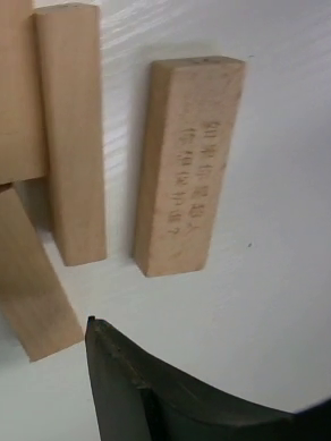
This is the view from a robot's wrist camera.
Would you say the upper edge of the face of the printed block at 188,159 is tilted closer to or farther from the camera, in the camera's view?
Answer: closer to the camera
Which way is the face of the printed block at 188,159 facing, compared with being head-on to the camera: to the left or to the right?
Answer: to the right
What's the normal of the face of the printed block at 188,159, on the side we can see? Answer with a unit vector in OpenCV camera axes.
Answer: (0.40, 0.45, -0.80)
